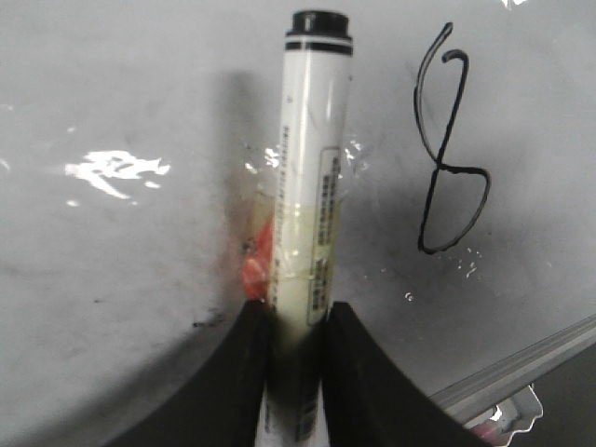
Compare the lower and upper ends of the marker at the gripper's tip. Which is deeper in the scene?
the lower end

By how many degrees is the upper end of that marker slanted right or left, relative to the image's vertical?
4 deg right

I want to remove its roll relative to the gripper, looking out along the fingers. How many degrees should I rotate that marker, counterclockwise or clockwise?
turn it 1 deg counterclockwise

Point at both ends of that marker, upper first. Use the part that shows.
(320, 11) and (289, 446)

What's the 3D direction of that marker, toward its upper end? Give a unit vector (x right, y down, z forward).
x=0.06, y=-0.96, z=-0.27

